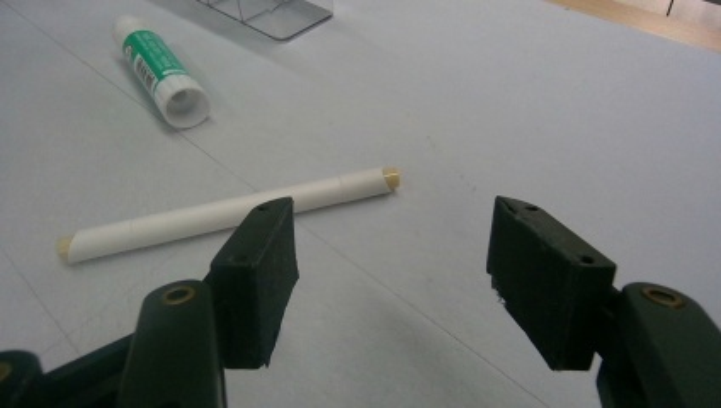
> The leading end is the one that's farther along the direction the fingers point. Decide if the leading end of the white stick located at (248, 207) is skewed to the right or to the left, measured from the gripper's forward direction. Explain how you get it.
Ends: right (398, 174); left (57, 250)
Axis, left to right (right, down, forward): [0.95, -0.22, 0.20]
Fingers: [-0.01, -0.31, 0.95]
Result: right
